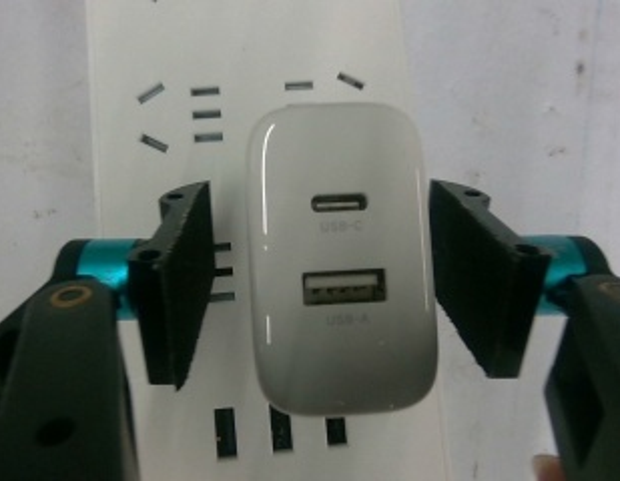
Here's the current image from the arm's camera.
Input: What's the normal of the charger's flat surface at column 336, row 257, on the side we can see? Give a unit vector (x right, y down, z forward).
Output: (0.05, -0.06, -1.00)
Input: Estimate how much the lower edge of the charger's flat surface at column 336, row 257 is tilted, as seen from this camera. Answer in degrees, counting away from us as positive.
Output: -1
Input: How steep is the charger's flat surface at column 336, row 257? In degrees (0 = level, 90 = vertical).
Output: 4 deg
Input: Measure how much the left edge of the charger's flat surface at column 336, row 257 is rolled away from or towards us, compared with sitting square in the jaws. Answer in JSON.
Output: {"direction": "away", "degrees": 1}
